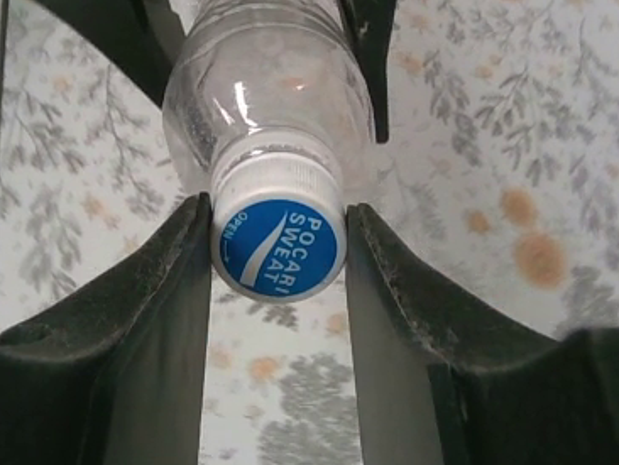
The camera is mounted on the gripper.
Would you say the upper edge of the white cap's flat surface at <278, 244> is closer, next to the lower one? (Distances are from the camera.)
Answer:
yes
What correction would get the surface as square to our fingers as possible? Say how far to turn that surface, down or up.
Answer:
turn it 32 degrees down
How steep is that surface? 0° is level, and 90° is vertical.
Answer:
46 degrees
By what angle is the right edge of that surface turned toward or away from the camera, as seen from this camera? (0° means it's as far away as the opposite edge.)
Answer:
2 degrees away
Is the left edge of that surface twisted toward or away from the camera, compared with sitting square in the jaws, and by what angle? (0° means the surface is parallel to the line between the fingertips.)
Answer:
3 degrees toward
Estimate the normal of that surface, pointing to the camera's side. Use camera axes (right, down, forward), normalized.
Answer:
[0.08, 0.45, -0.89]
